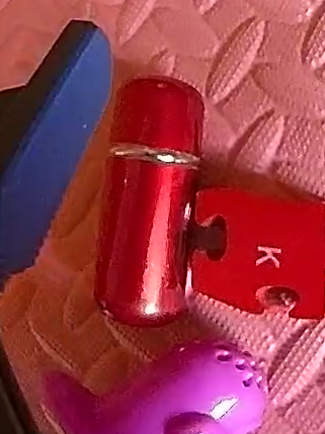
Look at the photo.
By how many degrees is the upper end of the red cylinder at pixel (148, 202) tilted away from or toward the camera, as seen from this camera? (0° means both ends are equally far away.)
toward by 3 deg
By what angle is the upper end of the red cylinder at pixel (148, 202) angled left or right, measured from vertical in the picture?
right by 7 deg
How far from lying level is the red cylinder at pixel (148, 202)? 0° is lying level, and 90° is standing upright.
2 deg
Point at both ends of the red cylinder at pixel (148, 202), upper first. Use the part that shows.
(166, 77) and (133, 325)
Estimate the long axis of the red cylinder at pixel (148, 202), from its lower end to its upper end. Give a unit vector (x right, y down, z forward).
[0.14, -0.99, -0.06]
